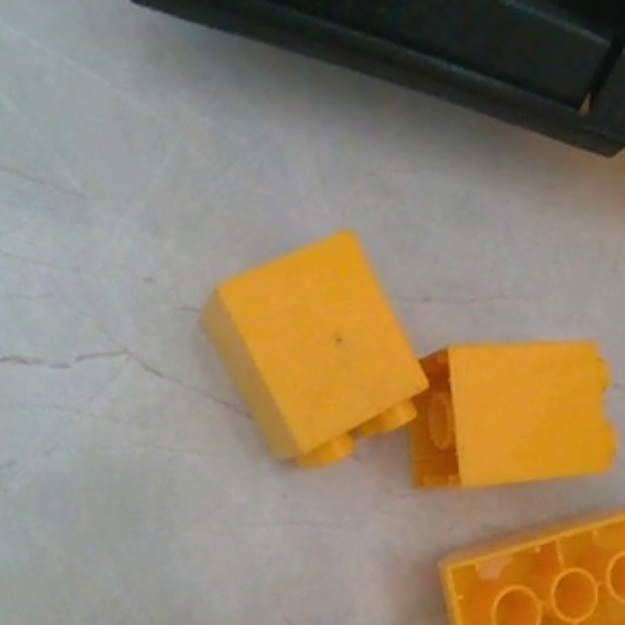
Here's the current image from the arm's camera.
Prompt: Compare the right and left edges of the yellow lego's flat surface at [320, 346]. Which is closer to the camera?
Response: The left edge.

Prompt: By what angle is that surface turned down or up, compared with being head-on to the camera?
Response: 11° up.

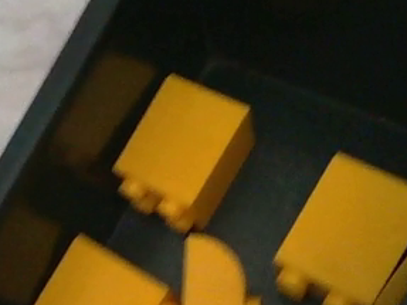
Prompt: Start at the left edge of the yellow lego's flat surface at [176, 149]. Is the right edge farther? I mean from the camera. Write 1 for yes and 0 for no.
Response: 0

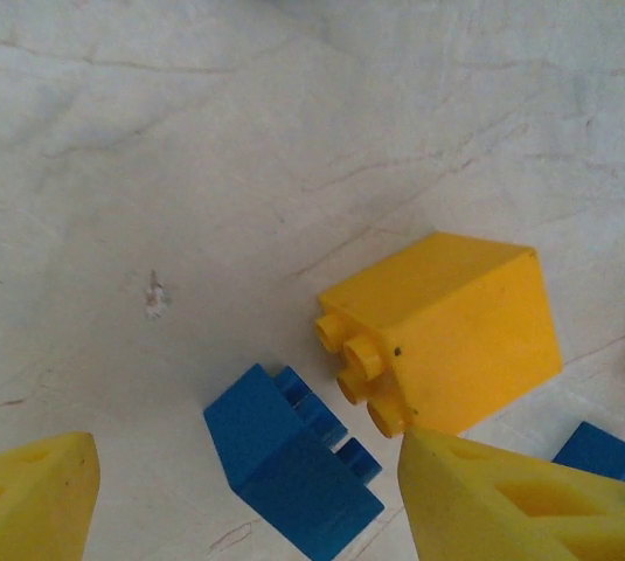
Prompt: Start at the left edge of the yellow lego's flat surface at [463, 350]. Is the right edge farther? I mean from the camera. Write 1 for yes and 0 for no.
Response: 1

